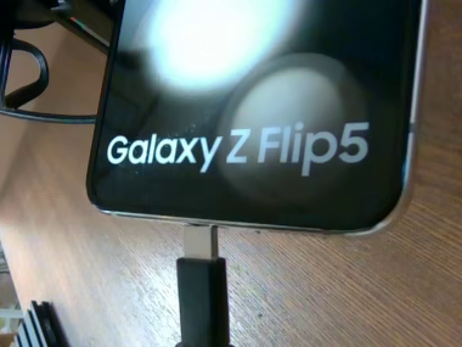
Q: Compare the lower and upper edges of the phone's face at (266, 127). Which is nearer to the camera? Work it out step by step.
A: Normal (right, down, forward): [-0.49, -0.22, -0.85]
Result: the lower edge
